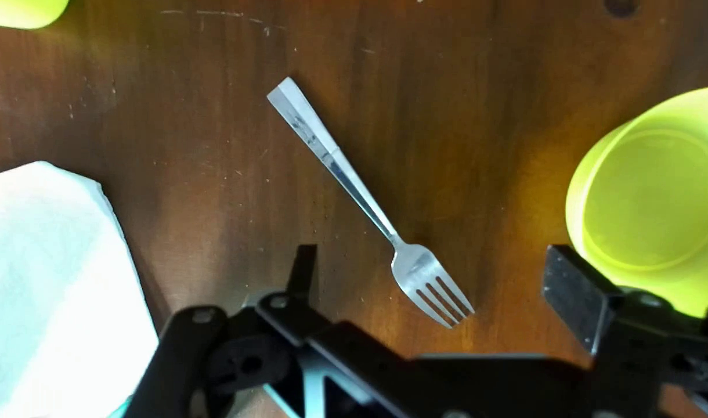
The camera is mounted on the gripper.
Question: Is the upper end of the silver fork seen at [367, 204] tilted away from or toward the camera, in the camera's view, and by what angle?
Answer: 6 degrees toward.

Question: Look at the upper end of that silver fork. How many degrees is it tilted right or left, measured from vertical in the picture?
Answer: 37 degrees left.

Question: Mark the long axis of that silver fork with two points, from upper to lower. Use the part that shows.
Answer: [277, 84] and [457, 323]

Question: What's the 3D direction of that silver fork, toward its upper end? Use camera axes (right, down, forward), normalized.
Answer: x=-0.60, y=-0.80, z=-0.08

